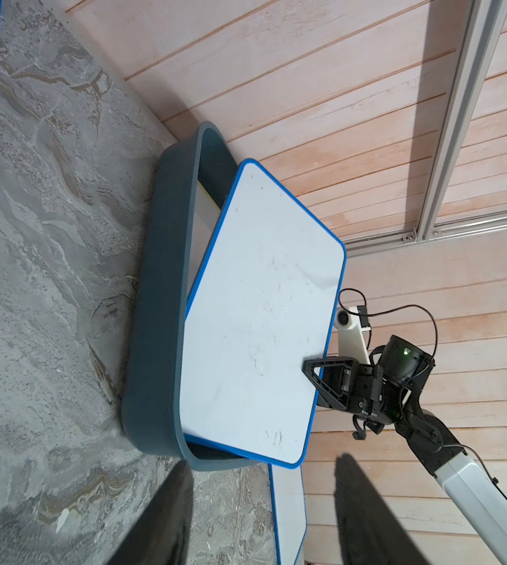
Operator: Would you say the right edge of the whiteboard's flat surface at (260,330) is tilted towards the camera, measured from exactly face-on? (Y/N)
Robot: N
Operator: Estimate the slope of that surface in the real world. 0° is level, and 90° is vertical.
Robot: 29 degrees
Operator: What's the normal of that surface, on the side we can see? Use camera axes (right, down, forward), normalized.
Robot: (0.64, -0.13, -0.75)
